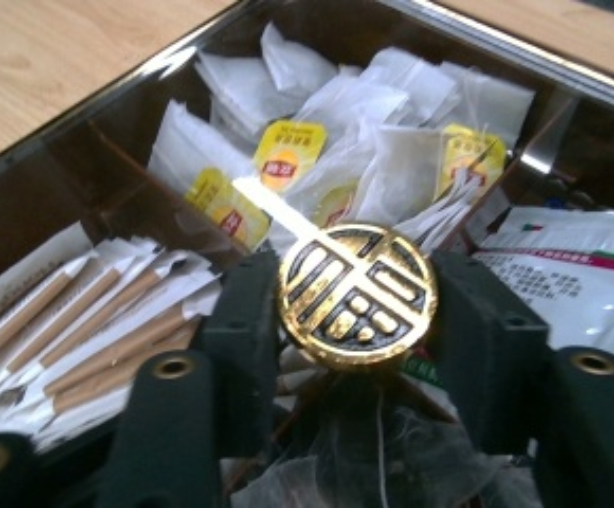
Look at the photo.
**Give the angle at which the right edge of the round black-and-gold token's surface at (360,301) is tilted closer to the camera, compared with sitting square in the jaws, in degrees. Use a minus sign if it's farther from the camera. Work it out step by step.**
Normal (right, down, forward): x=-0.11, y=-0.51, z=-0.85
Line between the fingertips: x=1.00, y=0.01, z=-0.01
Result: 6

